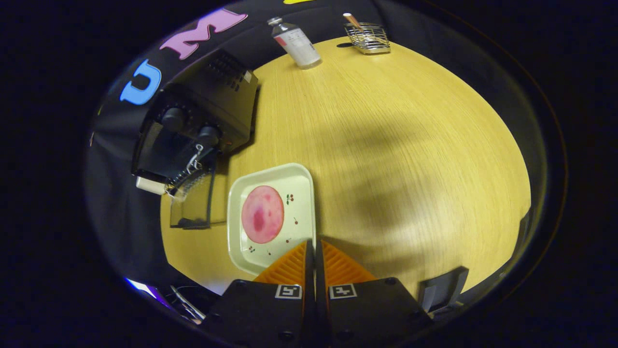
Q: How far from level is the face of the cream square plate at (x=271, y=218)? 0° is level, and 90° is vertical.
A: 1°
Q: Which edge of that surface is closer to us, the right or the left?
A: right
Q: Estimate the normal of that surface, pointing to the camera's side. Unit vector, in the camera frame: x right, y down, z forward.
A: (-0.43, -0.29, -0.86)
